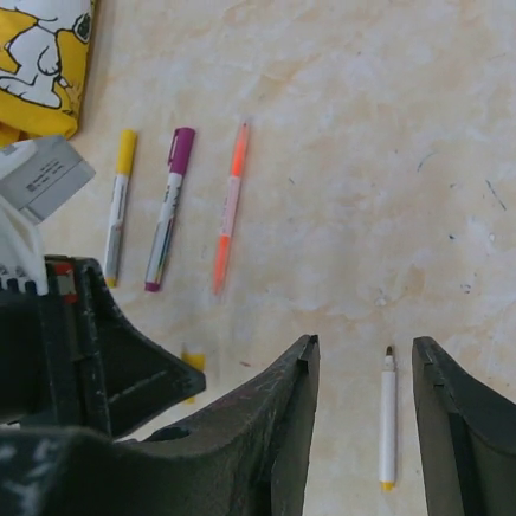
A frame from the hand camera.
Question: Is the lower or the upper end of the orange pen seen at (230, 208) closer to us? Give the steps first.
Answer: Ends: upper (245, 119); lower (216, 294)
Axis, lower to upper (right, down, forward): (0.15, -0.98, 0.16)
Result: The lower end.

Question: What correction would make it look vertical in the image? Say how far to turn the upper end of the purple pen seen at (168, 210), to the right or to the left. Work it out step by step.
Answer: Ends: upper (186, 126); lower (150, 291)
Result: Turn it to the left by 12 deg.

